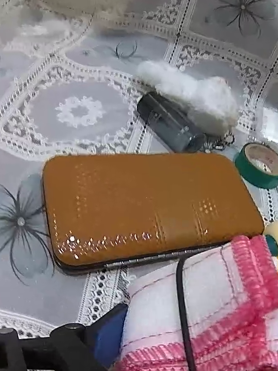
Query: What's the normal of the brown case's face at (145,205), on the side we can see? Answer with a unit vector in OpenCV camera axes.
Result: (0.25, -0.60, -0.76)
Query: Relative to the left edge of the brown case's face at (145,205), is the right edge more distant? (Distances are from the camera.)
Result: yes
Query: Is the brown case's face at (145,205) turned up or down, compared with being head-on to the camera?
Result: up
